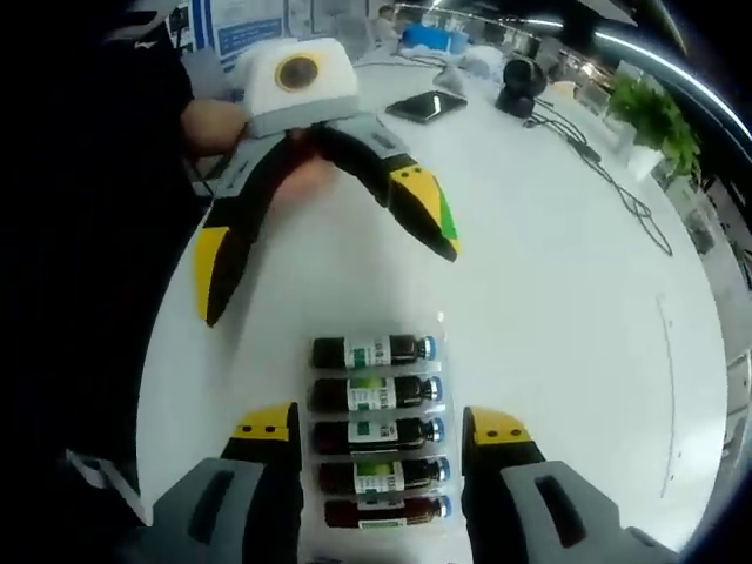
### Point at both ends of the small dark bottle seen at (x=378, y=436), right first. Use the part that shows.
(x=444, y=428) and (x=312, y=438)

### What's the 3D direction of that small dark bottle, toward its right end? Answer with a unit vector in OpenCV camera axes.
[1.00, -0.08, 0.01]

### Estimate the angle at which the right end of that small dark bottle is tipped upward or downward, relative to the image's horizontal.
upward by 4 degrees

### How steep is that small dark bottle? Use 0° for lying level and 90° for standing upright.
2 degrees

